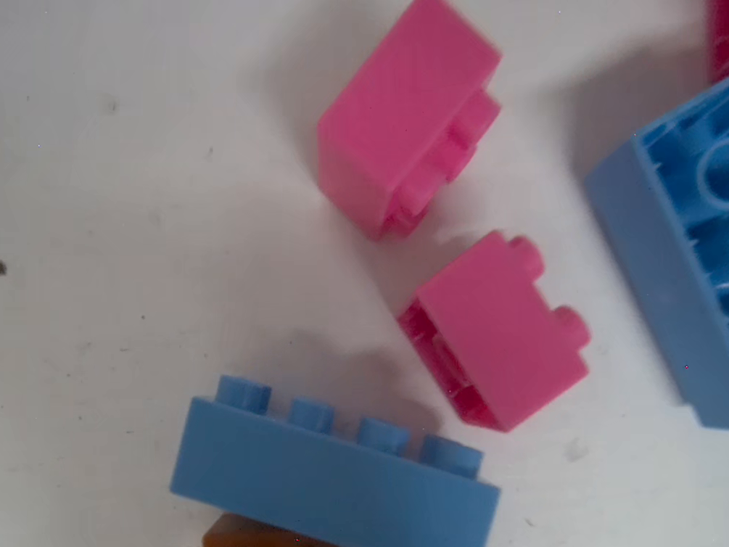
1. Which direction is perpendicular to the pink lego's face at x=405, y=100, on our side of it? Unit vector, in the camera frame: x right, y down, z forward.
[0.06, -0.21, -0.98]
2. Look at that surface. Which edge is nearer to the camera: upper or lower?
The lower edge
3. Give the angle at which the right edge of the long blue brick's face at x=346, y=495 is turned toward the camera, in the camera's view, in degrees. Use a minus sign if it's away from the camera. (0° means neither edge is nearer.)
-1
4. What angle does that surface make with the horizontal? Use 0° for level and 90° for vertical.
2 degrees
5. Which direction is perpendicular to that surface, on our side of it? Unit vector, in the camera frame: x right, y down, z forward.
[0.05, -0.18, -0.98]
